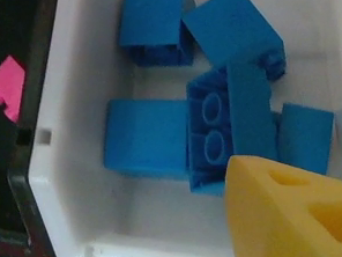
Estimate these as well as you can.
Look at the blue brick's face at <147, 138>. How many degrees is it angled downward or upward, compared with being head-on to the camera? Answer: upward by 12°
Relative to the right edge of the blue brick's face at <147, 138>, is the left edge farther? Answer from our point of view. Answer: yep
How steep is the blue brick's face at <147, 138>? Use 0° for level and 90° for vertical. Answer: 1°
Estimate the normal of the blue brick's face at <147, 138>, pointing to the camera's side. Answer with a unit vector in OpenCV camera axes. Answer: x=-0.25, y=-0.22, z=-0.94
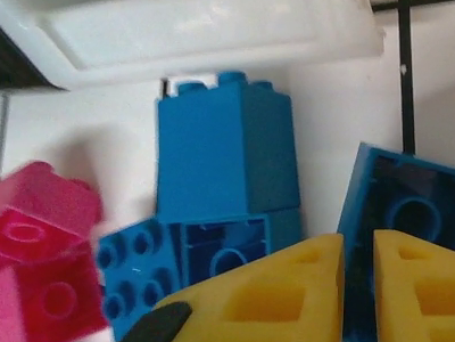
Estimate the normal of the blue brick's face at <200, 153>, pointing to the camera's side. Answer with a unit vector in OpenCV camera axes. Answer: x=-0.58, y=-0.02, z=-0.81
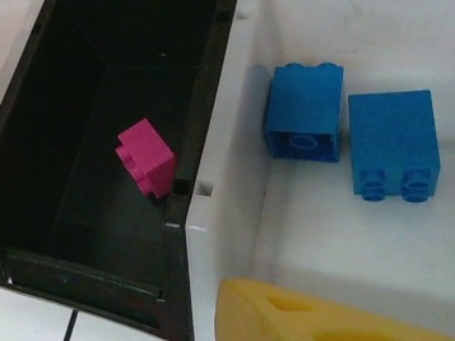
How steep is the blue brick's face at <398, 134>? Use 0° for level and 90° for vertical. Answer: 1°
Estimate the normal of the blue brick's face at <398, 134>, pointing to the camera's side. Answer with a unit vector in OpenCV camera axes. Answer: x=-0.20, y=-0.40, z=-0.89
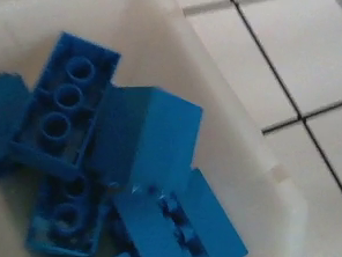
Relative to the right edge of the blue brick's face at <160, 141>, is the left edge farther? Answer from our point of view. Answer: nope
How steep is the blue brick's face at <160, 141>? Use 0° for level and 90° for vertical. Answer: 31°
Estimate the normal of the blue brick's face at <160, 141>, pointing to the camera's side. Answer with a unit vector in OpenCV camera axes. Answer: x=0.56, y=0.09, z=-0.83
